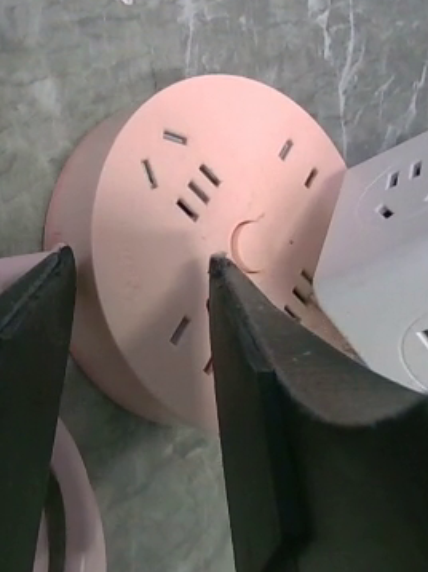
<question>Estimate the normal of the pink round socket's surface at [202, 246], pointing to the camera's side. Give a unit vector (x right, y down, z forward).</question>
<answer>x=0.58, y=-0.06, z=-0.81</answer>
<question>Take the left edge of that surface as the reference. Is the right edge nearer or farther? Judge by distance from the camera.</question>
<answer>Farther</answer>
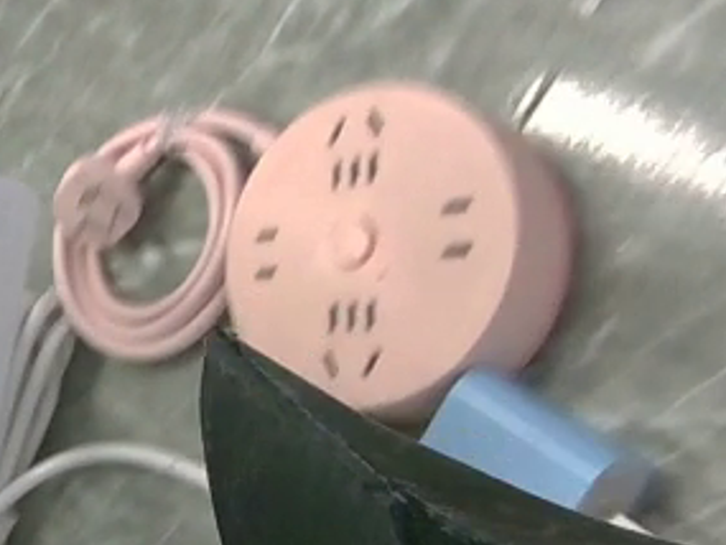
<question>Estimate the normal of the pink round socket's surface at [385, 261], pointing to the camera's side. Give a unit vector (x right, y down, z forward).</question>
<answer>x=-0.57, y=-0.18, z=-0.80</answer>
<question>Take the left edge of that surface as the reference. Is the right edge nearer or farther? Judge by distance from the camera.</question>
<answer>Nearer</answer>
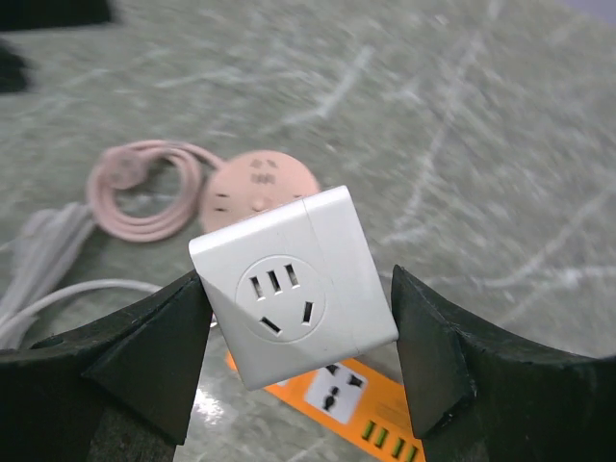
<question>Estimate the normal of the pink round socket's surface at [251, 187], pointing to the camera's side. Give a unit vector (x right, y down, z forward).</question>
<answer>x=-0.06, y=-0.32, z=-0.95</answer>
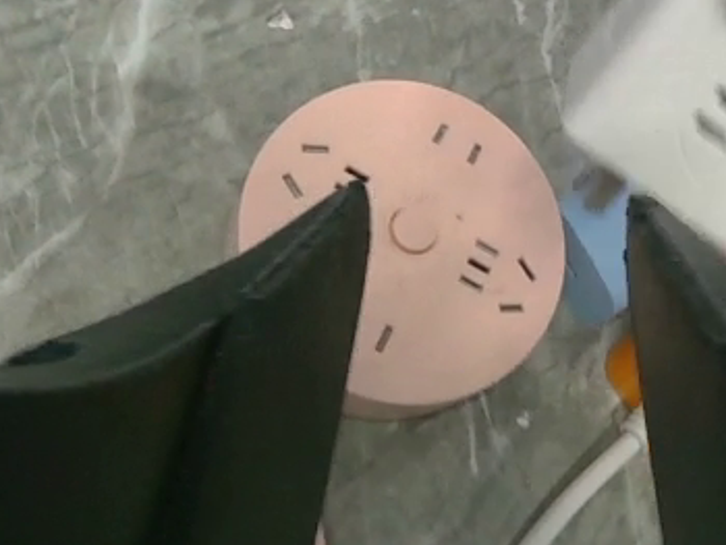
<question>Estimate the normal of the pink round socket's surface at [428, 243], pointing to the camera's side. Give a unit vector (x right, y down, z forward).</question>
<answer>x=0.25, y=-0.26, z=-0.93</answer>
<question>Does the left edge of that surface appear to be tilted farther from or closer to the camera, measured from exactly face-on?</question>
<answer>Closer to the camera</answer>
